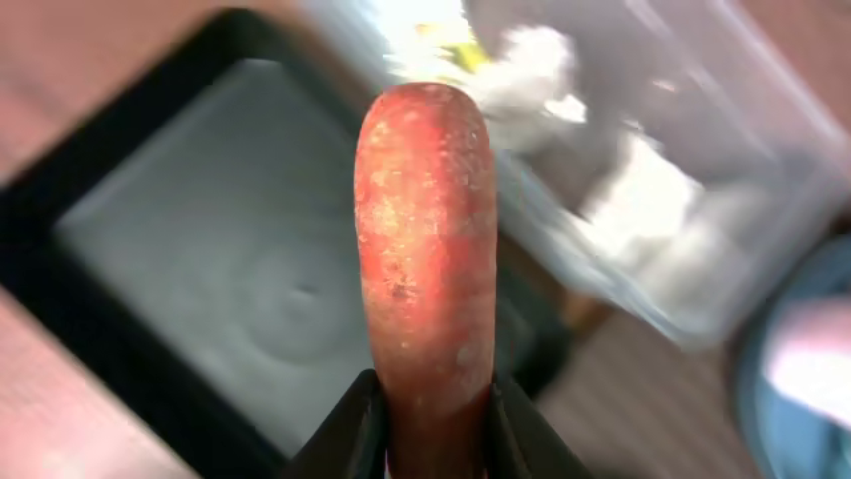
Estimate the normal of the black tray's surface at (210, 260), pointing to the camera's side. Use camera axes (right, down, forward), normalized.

(0.13, -0.05, -0.99)

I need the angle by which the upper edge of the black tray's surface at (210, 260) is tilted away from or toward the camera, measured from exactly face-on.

away by 1°

